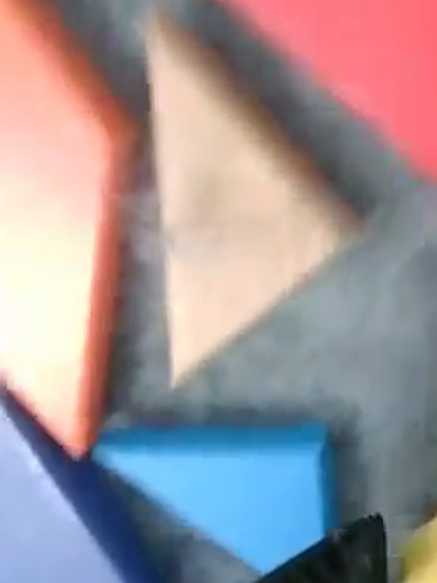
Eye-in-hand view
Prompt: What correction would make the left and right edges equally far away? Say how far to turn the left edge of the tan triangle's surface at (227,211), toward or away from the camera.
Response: turn it 18 deg toward the camera

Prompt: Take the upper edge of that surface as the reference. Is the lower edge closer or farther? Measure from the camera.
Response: farther

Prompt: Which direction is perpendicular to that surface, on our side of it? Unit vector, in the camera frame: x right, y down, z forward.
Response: (-0.31, 0.34, -0.89)

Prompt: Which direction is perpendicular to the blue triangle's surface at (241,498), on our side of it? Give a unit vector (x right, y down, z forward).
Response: (-0.30, 0.33, -0.90)

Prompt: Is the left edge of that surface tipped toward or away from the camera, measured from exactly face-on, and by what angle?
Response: 18 deg away from the camera

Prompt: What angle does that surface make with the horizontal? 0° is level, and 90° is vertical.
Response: 0 deg

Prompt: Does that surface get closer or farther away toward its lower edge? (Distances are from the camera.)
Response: farther away

